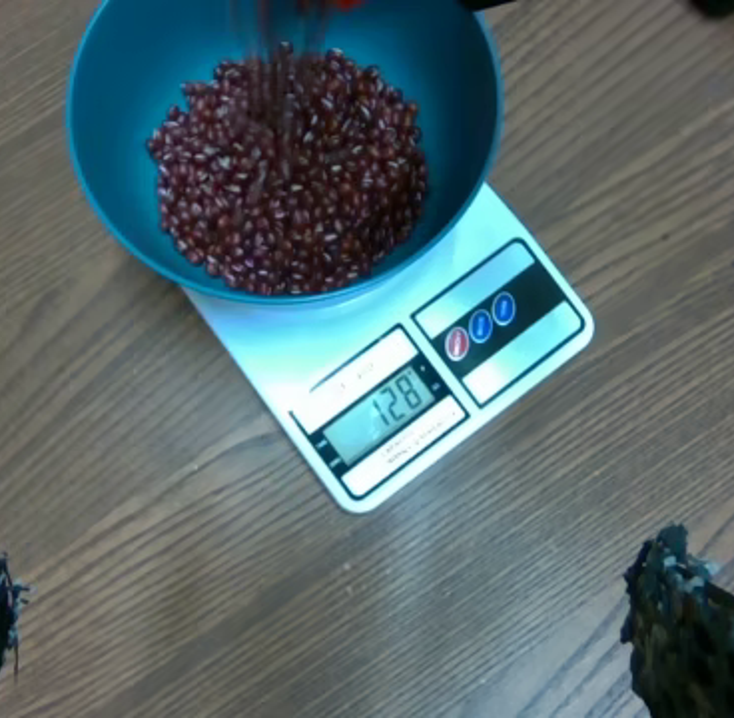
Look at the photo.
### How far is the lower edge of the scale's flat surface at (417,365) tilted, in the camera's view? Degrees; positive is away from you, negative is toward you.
-6

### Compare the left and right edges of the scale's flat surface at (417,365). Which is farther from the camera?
the right edge

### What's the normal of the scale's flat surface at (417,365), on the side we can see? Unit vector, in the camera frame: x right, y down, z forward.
[0.09, -0.12, -0.99]

